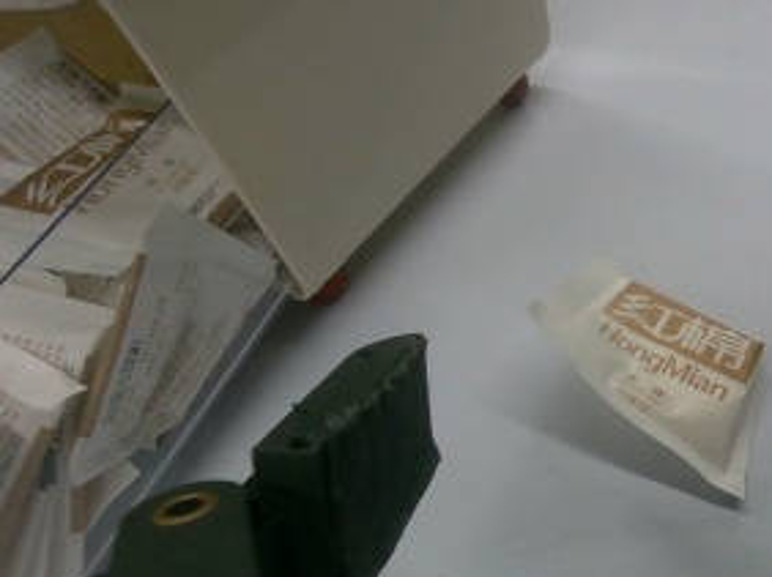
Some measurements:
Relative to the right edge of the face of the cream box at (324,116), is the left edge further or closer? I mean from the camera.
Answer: Closer.
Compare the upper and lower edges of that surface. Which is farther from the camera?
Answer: The lower edge.
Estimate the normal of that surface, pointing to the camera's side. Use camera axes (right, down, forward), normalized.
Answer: (0.74, 0.26, -0.62)
